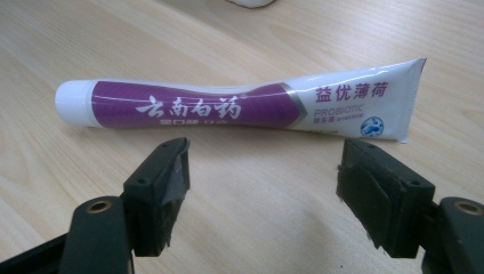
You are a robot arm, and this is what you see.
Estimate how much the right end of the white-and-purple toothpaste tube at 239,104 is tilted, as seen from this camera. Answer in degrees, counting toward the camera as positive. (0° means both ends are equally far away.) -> 3
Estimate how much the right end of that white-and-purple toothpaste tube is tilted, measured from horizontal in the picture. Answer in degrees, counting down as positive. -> 0
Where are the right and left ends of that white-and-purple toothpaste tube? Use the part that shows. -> 421,104 and 56,105
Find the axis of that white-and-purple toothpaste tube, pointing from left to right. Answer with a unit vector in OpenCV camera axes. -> (1.00, 0.00, -0.02)
